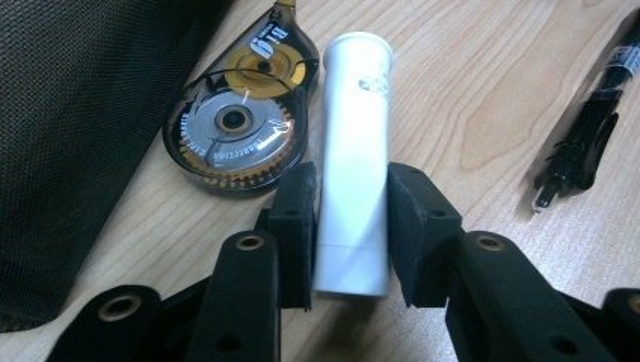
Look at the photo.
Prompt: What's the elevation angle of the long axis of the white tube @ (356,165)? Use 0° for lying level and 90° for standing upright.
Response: 11°.

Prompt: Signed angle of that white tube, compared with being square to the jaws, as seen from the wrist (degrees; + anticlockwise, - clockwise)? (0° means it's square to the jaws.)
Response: -4

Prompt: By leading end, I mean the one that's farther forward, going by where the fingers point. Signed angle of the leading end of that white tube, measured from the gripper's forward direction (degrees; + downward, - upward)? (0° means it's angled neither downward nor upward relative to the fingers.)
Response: -56

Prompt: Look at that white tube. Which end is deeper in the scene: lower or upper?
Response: Upper.

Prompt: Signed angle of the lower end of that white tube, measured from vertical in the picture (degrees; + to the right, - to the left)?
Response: -2

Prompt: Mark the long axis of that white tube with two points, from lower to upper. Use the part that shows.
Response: (352,294) and (360,32)

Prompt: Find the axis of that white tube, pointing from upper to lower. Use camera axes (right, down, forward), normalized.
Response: [-0.06, 0.96, -0.27]

